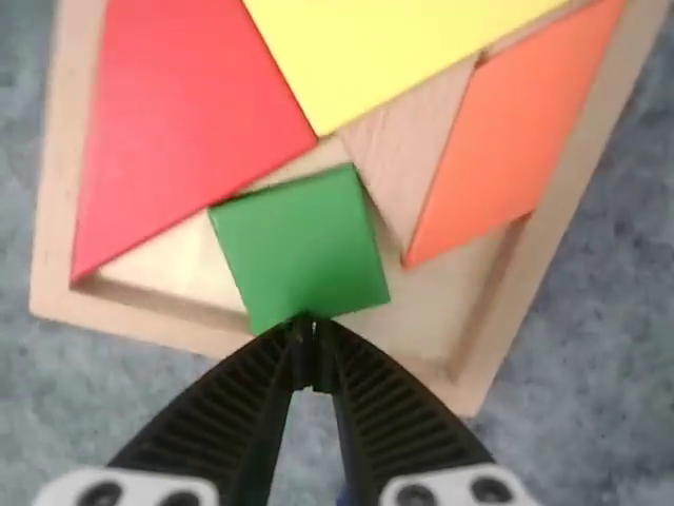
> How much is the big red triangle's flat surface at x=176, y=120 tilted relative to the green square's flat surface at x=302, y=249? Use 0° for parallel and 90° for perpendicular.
2 degrees
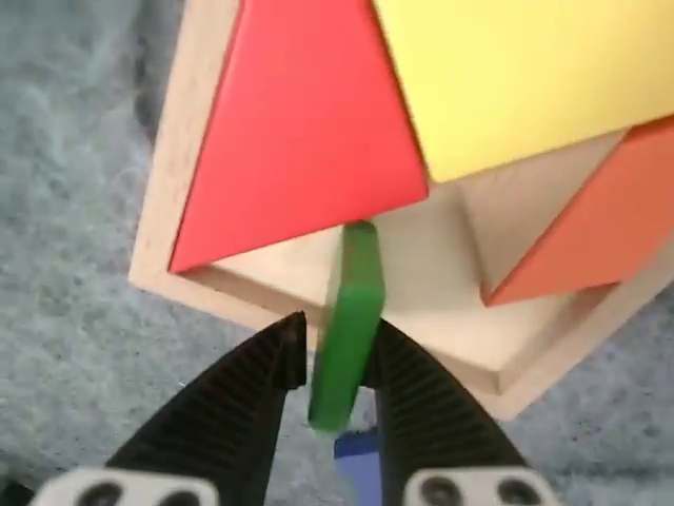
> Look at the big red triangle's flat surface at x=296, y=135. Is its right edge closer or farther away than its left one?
Closer
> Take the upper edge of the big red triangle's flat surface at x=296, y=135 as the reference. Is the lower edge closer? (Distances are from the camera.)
No
